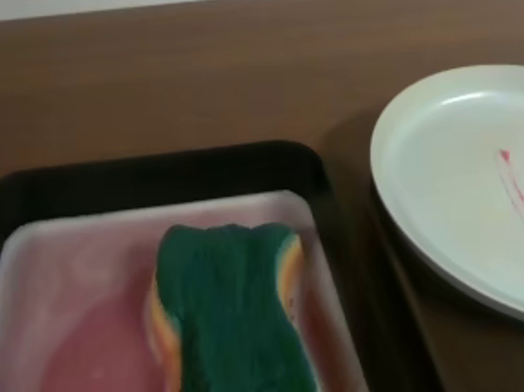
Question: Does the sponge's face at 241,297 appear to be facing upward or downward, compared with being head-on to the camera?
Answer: Up

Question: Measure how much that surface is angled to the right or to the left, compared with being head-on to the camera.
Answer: Left by 4 deg

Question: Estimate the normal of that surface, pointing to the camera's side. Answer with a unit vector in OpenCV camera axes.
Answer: [-0.03, -0.70, -0.71]

